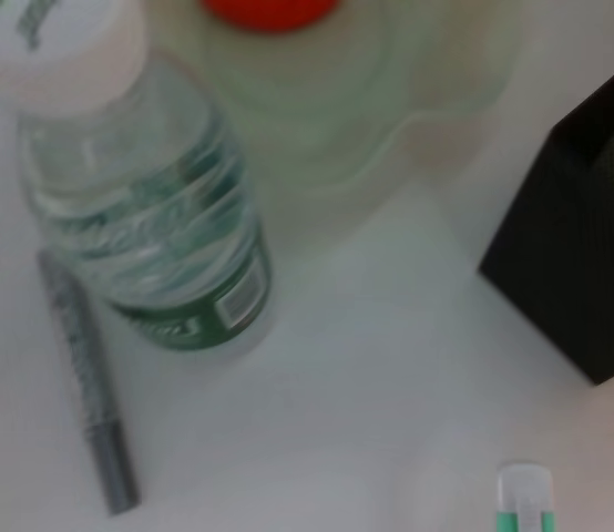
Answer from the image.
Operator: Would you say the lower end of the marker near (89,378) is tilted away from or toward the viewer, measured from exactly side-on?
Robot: toward
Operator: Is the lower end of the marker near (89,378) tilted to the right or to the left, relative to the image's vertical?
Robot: right
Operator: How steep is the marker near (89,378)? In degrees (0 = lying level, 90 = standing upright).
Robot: 1°
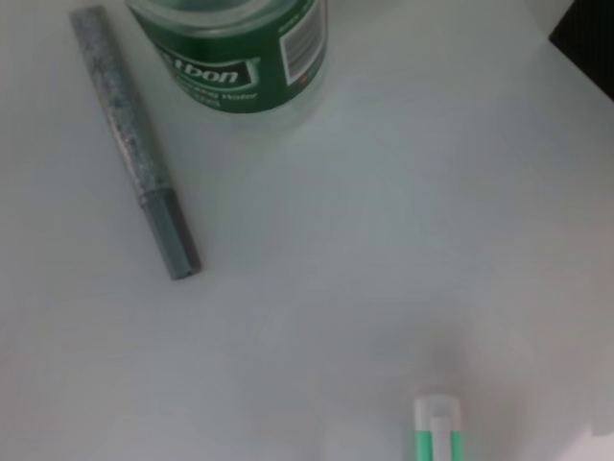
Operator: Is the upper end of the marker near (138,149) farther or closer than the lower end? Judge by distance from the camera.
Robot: farther
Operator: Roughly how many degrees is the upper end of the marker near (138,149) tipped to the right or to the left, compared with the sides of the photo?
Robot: left by 22°
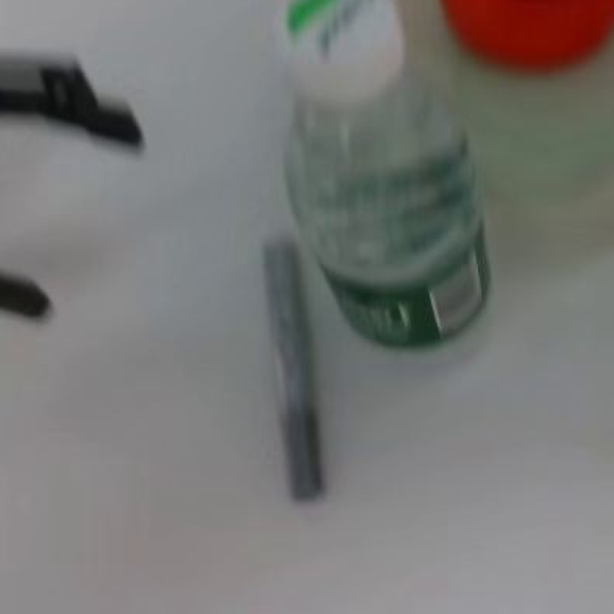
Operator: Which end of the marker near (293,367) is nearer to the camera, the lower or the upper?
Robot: lower
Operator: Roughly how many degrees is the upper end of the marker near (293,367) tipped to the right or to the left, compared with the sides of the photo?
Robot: left by 6°
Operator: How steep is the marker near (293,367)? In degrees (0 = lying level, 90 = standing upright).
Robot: 2°
